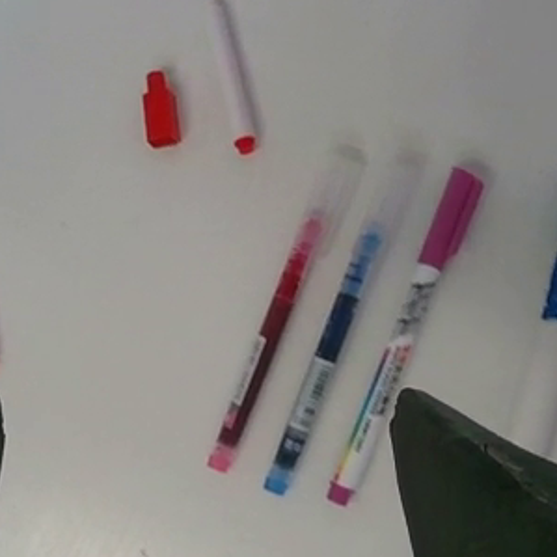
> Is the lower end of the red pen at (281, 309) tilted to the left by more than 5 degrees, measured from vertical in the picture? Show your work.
Ends: lower (213, 468); upper (350, 147)
Result: Yes
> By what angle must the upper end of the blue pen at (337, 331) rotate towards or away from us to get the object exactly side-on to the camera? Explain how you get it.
Ends: upper (403, 167); lower (272, 492)
Axis, lower to upper (right, down, forward): [0.37, -0.92, 0.13]
Result: Turn it towards us by 6 degrees
